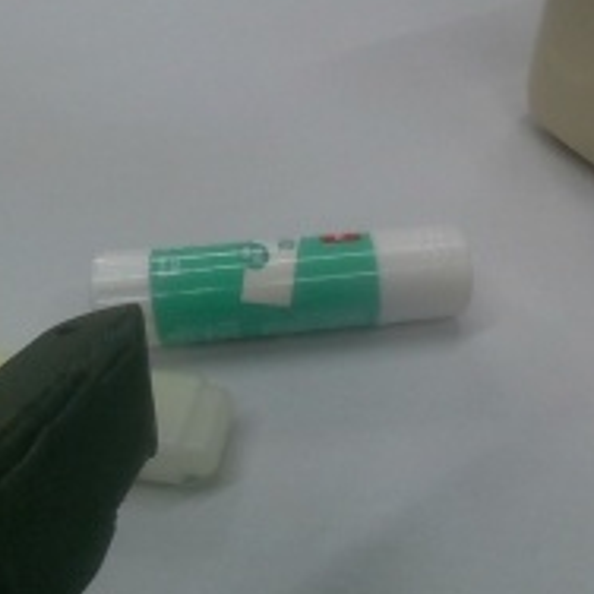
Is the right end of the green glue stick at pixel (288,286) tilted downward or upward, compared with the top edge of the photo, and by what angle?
6 deg upward.
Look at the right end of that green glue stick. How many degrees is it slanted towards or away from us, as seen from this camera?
3 deg away from us.
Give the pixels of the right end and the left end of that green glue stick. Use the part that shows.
(470,267) and (93,308)
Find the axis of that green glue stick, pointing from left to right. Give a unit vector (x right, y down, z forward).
x=0.99, y=-0.11, z=0.05
